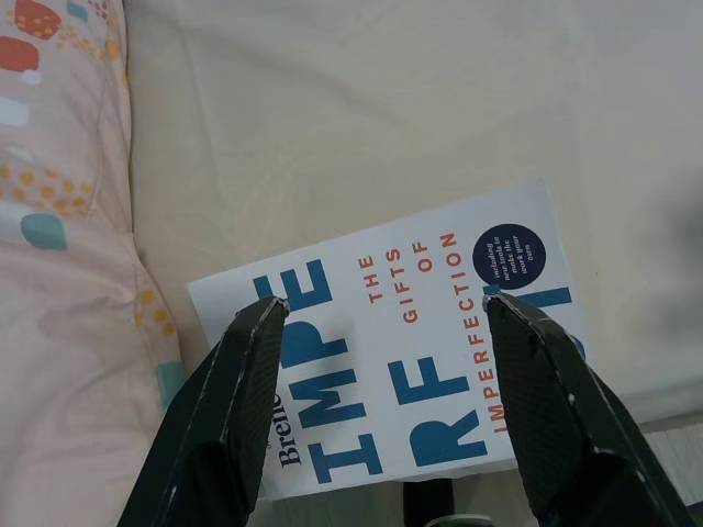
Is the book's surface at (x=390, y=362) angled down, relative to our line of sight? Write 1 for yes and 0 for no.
1
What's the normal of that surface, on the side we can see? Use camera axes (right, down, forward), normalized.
(-0.20, 0.10, -0.97)
